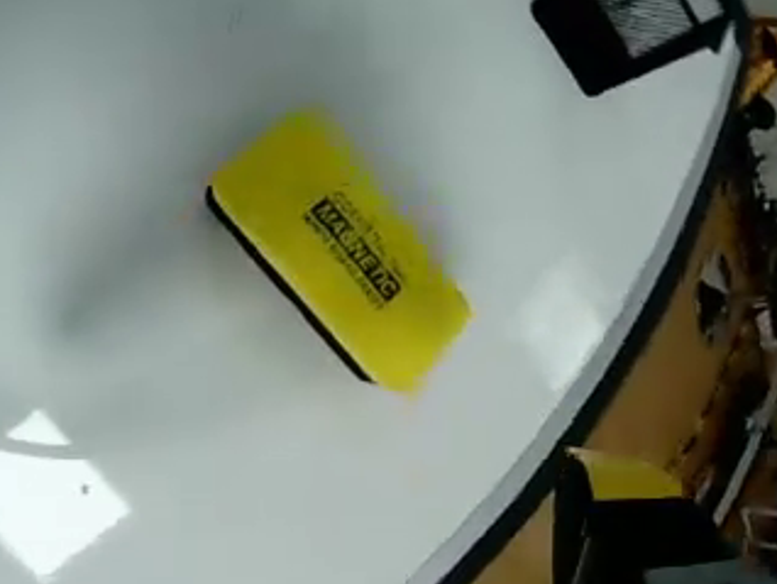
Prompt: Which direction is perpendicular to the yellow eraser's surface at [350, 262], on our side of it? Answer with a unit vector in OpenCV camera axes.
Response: x=0.43, y=-0.03, z=-0.90

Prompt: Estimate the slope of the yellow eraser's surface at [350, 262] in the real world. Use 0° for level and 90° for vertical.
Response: 2 degrees

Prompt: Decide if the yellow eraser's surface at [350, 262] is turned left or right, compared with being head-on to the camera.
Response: Right

